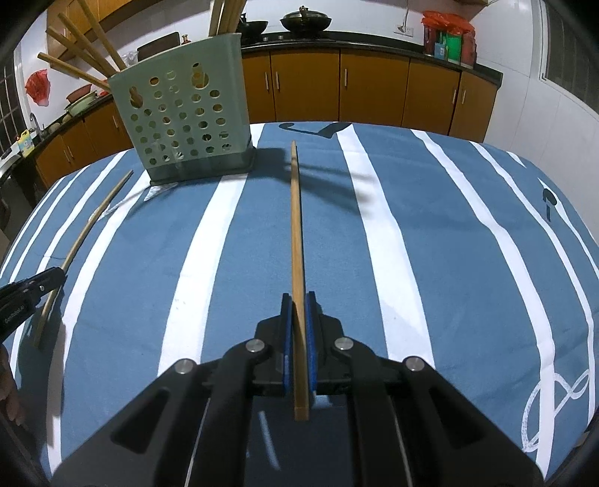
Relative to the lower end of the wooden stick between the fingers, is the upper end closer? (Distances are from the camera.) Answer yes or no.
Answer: no
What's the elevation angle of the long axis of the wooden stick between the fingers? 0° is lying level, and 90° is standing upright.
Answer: 1°
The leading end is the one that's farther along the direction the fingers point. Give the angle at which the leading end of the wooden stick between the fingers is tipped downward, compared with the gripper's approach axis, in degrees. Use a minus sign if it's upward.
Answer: -34
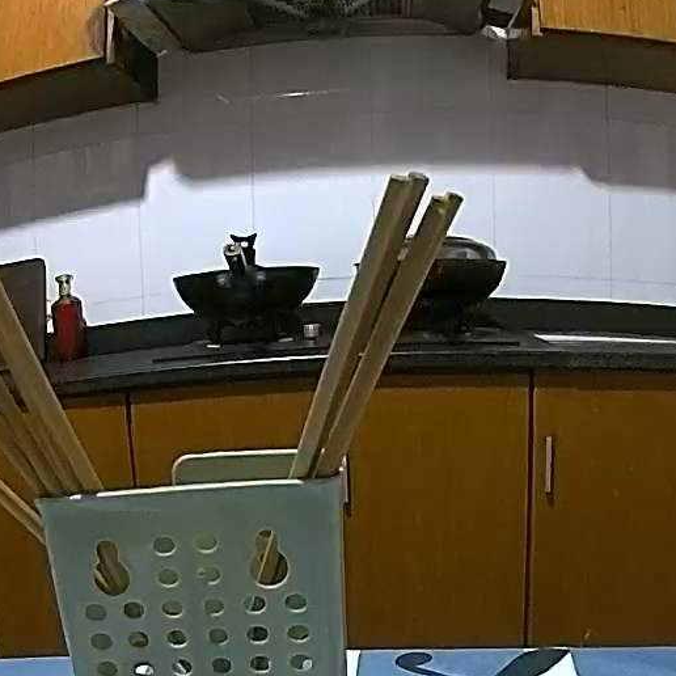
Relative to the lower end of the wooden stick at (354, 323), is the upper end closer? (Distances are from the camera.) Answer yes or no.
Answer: yes
